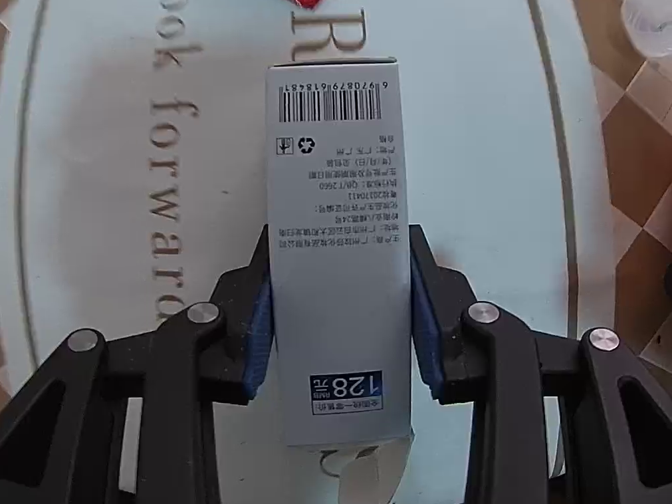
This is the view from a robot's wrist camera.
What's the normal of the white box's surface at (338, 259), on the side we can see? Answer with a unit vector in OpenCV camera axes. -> (0.06, 0.10, -0.99)
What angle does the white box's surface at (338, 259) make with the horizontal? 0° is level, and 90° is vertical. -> 3 degrees.
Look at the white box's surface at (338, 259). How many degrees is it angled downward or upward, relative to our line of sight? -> 7 degrees down.
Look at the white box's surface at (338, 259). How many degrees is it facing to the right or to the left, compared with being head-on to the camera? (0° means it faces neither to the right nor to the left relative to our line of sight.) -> 4 degrees right.
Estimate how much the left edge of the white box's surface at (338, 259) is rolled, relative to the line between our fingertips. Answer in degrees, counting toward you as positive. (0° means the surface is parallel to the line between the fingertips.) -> 3
